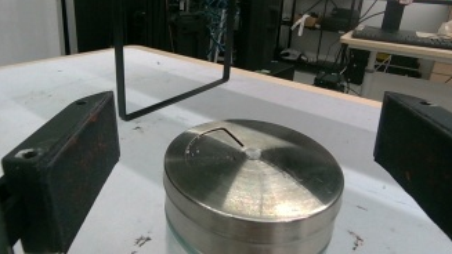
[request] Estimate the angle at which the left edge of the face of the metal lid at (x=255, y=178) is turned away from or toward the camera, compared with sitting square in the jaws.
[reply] toward by 3 degrees
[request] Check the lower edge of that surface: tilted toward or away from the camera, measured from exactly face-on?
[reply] toward
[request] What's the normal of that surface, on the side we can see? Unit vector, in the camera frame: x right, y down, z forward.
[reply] [0.06, -0.88, -0.47]
